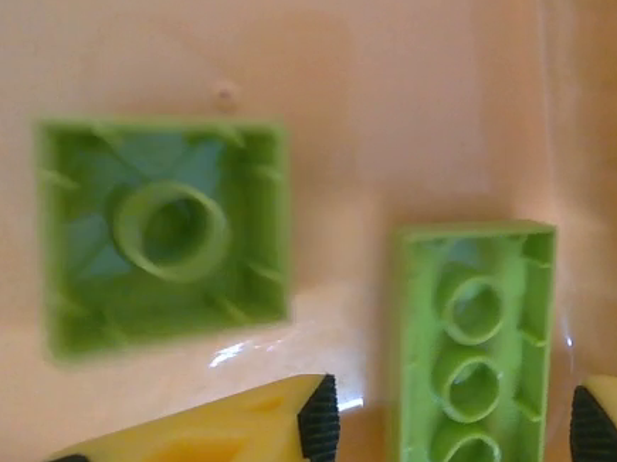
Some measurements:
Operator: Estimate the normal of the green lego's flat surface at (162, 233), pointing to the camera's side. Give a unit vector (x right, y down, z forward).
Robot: [0.09, 0.25, -0.96]
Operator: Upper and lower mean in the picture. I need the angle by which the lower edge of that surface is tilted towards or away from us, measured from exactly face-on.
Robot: 15 degrees away
